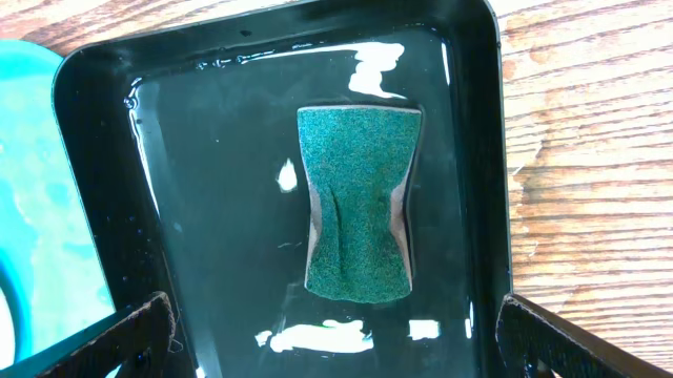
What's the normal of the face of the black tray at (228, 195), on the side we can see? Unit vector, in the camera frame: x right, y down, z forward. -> [-0.09, 0.21, -0.97]
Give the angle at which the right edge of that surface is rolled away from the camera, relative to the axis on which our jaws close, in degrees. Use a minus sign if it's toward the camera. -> -5
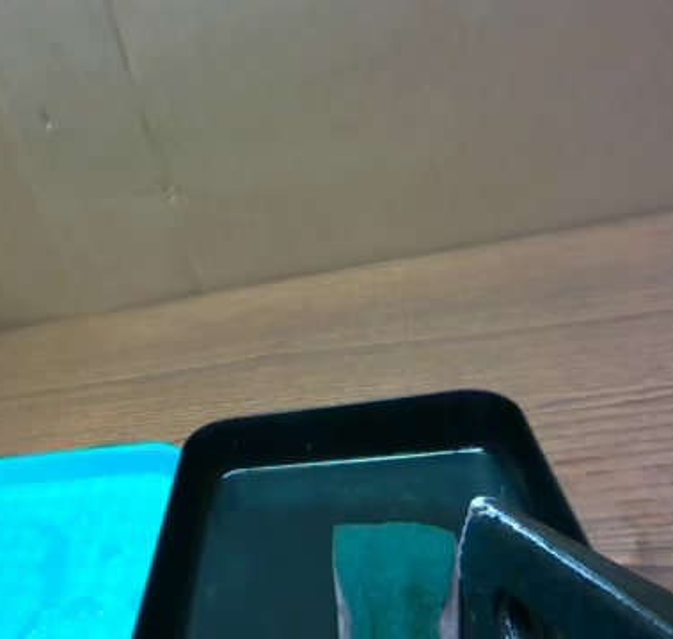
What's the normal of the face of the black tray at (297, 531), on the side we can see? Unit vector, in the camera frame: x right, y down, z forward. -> [-0.17, -0.85, -0.50]
